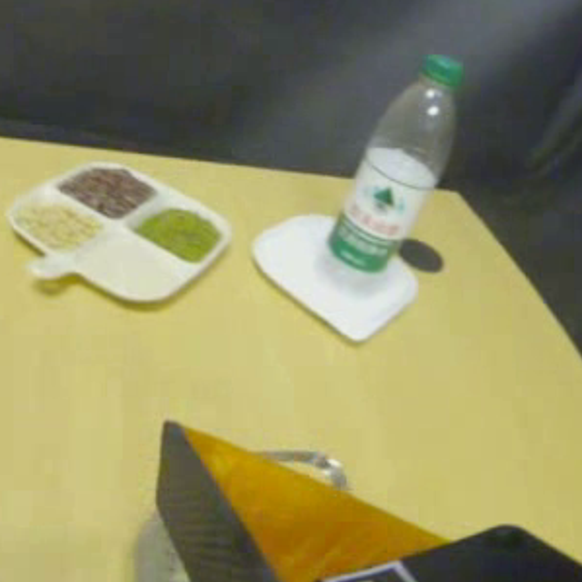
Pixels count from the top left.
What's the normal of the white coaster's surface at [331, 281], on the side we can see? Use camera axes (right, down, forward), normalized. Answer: (0.32, -0.67, -0.67)
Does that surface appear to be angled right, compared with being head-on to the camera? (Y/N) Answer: Y
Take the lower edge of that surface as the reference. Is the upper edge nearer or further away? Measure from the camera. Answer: Further away
